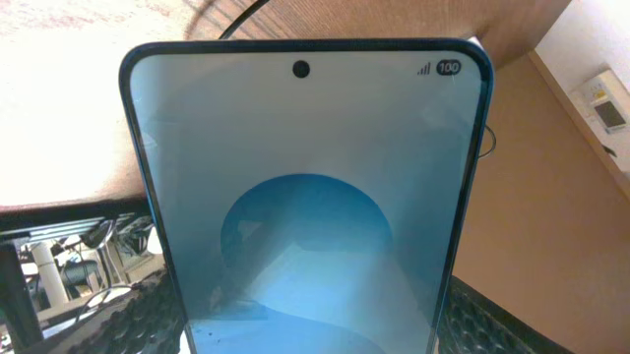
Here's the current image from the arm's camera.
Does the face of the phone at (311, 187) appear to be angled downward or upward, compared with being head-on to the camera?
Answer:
down
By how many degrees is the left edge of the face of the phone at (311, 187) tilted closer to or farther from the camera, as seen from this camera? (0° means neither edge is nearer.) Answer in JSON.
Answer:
{"direction": "farther", "degrees": 2}
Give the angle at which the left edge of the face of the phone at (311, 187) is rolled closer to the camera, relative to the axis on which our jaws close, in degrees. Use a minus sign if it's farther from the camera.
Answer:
-1
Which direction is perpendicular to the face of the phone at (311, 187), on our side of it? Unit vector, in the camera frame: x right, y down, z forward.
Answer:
[-0.03, 0.42, -0.91]
